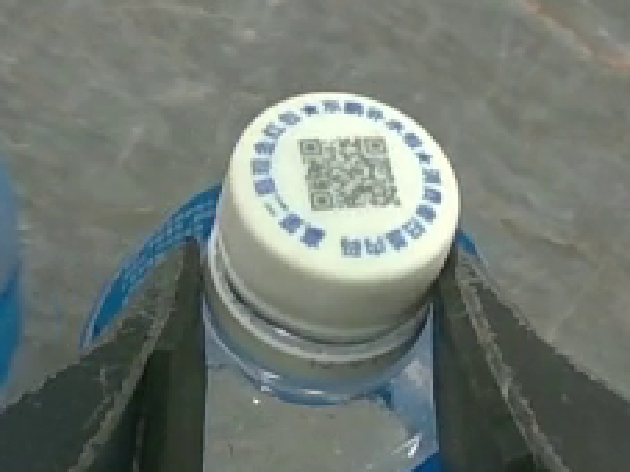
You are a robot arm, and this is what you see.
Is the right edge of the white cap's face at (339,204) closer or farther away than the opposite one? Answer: Farther away.
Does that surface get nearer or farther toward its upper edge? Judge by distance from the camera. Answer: Farther.
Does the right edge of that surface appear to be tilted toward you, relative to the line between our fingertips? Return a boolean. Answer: False
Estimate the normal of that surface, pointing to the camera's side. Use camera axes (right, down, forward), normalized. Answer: x=0.21, y=-0.57, z=-0.79
